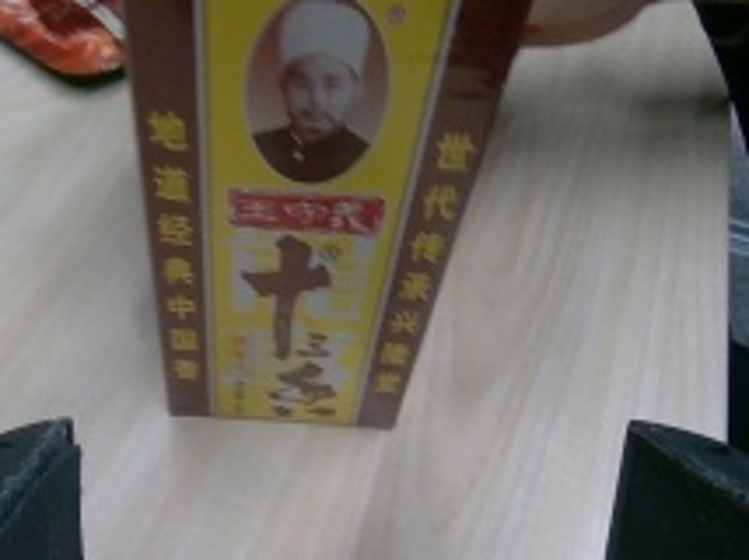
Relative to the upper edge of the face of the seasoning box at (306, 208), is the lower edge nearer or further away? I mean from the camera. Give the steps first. Normal (right, down, forward): x=0.02, y=0.69, z=-0.72
Result: further away
